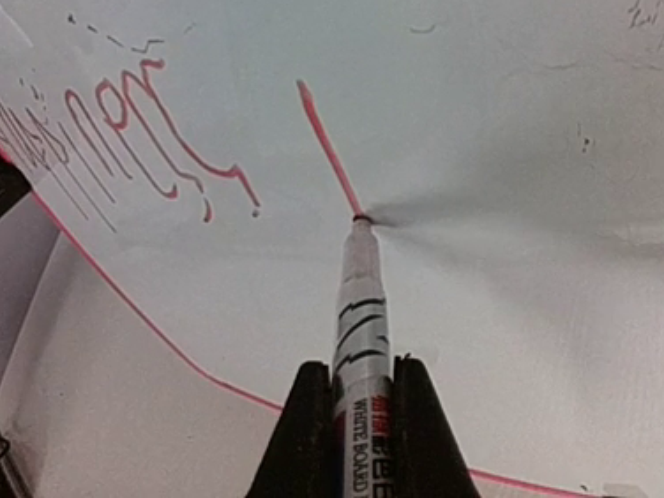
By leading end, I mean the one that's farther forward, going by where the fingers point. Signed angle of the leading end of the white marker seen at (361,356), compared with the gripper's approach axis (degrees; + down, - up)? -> 15
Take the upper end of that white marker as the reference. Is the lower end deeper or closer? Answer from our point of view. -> Closer.
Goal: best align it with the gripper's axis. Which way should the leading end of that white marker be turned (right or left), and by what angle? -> Turn it 1 deg right.
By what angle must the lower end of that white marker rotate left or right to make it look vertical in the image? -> Turn it 1 deg left.
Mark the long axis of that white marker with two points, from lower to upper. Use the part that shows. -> (363,497) and (360,216)
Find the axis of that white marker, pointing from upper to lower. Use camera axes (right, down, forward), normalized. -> x=-0.04, y=0.46, z=-0.89
